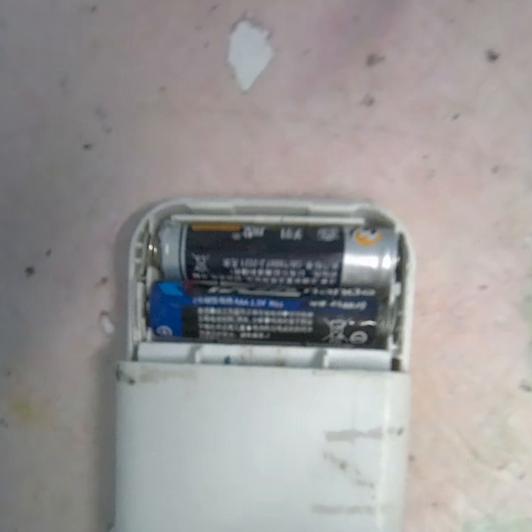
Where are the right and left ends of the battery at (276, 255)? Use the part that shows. (399, 259) and (156, 251)
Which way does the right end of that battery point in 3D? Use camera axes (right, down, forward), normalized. [1.00, 0.04, -0.08]
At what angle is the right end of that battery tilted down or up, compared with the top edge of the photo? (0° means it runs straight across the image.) Down by 2 deg
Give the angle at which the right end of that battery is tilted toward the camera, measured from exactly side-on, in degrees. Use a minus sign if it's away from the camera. 4
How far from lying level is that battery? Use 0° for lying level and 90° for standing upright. 2 deg
